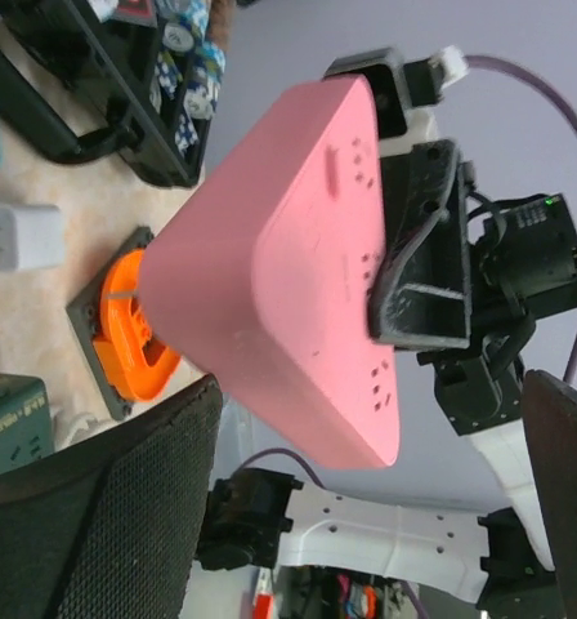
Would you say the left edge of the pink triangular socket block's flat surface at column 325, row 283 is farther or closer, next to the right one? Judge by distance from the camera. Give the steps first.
Normal (right, down, forward): [0.89, -0.04, -0.44]
Result: closer

